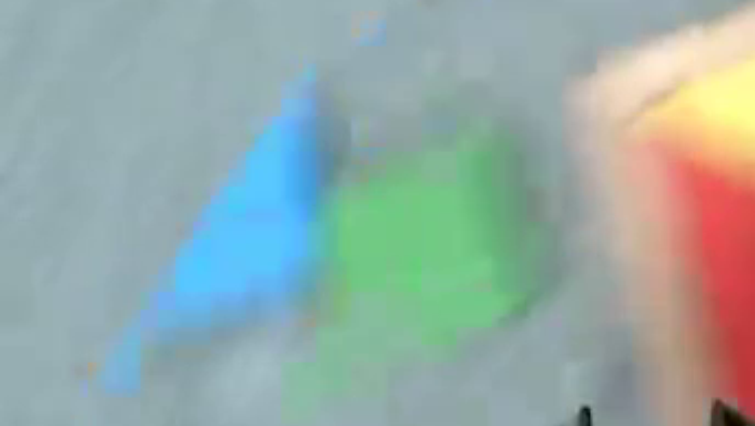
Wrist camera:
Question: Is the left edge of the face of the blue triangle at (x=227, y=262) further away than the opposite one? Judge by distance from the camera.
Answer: Yes

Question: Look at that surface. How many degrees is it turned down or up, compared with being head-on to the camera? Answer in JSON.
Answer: {"direction": "up", "degrees": 4}

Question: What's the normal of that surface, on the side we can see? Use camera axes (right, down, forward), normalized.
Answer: x=-0.37, y=-0.10, z=-0.92

